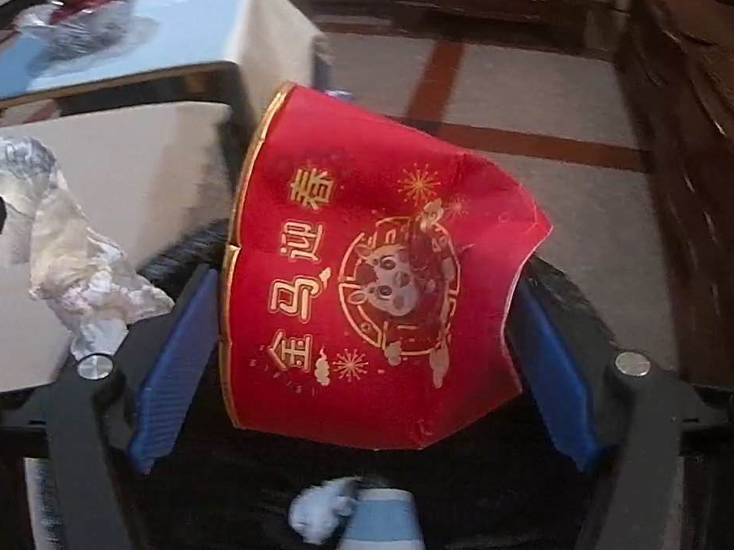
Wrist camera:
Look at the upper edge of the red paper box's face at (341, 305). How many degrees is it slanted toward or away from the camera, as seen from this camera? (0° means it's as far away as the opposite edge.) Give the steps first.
Normal (right, down, forward): x=0.02, y=0.04, z=-1.00
Result: Toward by 6 degrees
